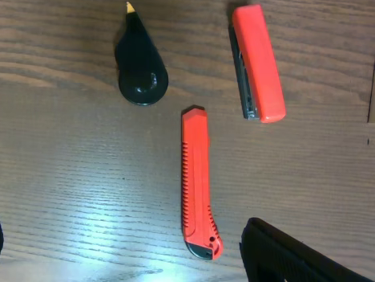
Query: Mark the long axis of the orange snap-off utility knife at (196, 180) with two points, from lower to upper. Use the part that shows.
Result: (199, 258) and (193, 108)
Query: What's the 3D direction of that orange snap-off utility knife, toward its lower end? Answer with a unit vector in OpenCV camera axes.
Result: x=0.03, y=1.00, z=0.03
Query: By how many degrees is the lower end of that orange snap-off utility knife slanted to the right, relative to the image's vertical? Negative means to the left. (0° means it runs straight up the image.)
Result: 2
